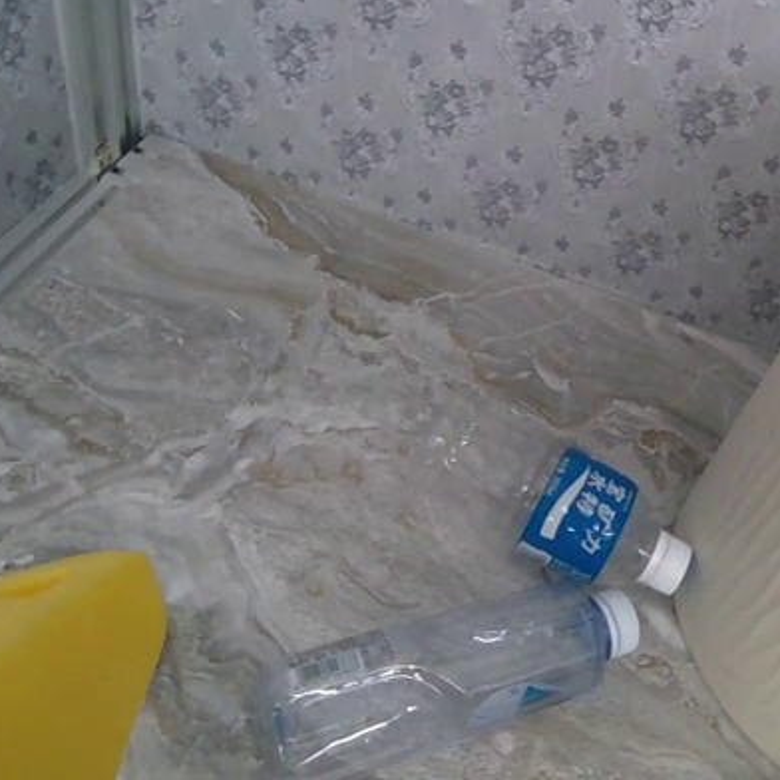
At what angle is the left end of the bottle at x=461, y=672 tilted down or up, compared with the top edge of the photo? down by 18°
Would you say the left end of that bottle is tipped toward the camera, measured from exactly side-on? yes
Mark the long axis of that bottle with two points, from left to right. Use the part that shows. x=270, y=735 and x=636, y=614
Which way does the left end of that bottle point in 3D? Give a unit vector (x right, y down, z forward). (-0.96, 0.16, -0.22)
